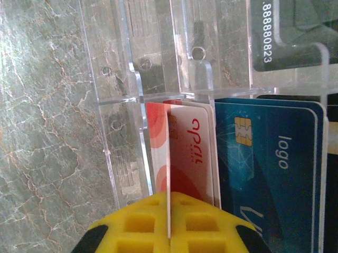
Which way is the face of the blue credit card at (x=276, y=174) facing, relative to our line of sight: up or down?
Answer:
down
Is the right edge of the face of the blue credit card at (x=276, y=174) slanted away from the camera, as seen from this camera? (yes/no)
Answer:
no
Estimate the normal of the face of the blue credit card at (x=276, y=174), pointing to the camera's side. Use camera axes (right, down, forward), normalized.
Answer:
x=-0.83, y=0.21, z=-0.52
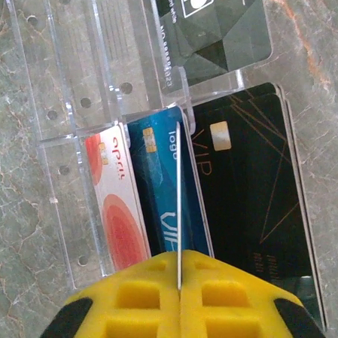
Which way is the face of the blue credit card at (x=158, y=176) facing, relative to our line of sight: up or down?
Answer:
down
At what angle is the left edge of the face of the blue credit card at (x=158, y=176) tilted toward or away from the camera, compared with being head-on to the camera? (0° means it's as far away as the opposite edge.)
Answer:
away from the camera by 47°
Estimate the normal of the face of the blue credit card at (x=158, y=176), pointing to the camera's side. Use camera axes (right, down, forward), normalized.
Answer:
x=-0.70, y=0.14, z=-0.70
